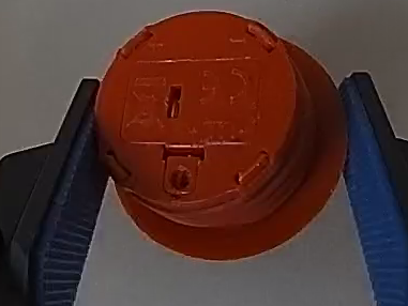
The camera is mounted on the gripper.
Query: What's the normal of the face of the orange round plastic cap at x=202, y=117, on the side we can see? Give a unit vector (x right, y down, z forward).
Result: x=-0.24, y=-0.29, z=-0.93
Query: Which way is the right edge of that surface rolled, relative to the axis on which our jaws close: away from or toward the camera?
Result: Toward
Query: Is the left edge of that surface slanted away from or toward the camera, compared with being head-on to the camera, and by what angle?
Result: 15° away
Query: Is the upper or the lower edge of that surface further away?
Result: Upper
